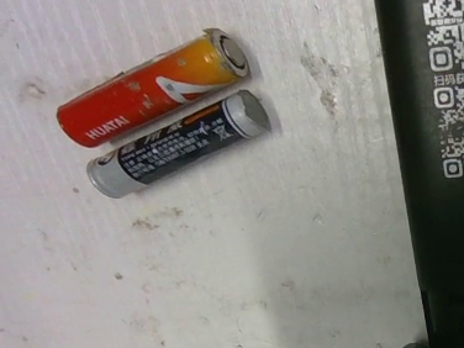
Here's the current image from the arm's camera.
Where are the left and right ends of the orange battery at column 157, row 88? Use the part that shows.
column 65, row 132 and column 239, row 48

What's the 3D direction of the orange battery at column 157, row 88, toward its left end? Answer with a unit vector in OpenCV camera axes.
x=-0.77, y=0.41, z=0.48

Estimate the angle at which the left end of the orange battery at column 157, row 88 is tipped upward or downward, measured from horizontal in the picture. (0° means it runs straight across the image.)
down by 26 degrees

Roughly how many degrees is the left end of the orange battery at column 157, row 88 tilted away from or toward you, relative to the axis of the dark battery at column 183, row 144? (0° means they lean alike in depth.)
0 degrees

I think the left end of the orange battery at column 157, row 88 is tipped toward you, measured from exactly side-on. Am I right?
no

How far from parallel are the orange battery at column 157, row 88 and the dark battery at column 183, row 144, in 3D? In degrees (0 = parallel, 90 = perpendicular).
0 degrees

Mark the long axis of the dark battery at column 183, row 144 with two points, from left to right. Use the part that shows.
column 94, row 185 and column 263, row 106

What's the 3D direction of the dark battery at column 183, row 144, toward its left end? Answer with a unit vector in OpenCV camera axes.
x=-0.77, y=0.41, z=0.48

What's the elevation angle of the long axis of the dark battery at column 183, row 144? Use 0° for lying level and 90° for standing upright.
0 degrees

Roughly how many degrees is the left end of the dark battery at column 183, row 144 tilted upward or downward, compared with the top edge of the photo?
down by 25 degrees

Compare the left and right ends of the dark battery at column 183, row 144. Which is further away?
left

